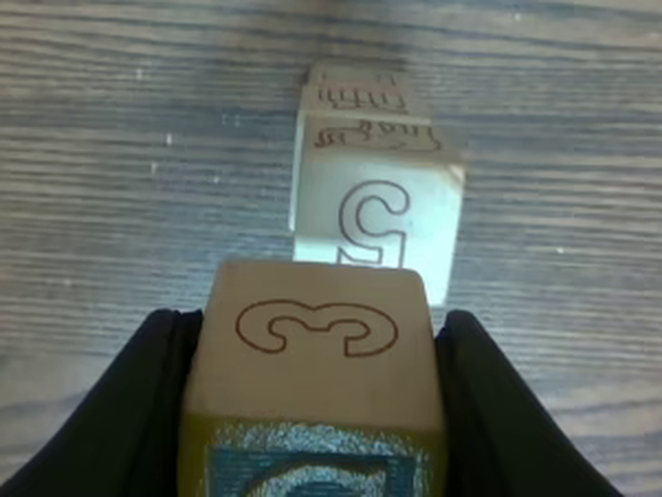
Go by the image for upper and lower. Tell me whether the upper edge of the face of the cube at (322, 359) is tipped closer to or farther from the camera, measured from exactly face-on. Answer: farther from the camera
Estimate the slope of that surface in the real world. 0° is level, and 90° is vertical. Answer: 79°
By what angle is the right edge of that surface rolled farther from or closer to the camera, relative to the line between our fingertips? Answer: 4° farther from the camera
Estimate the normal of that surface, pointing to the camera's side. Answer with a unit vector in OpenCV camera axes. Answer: x=0.10, y=-0.81, z=-0.57
